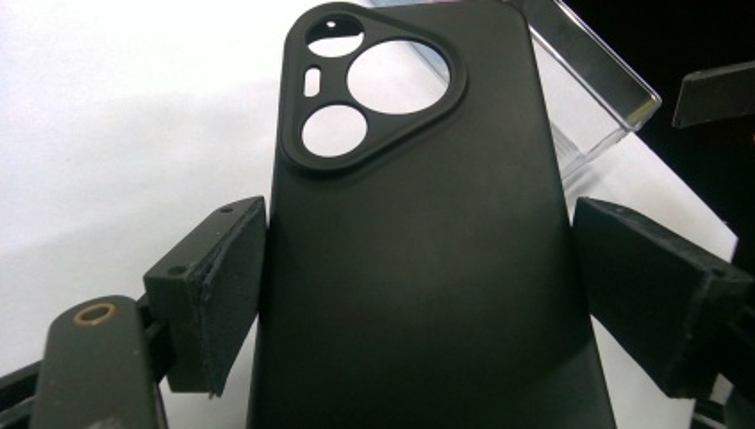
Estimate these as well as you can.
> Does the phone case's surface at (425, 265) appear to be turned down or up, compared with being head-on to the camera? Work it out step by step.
Normal (right, down, forward): (-0.03, -0.33, -0.94)
Result: up
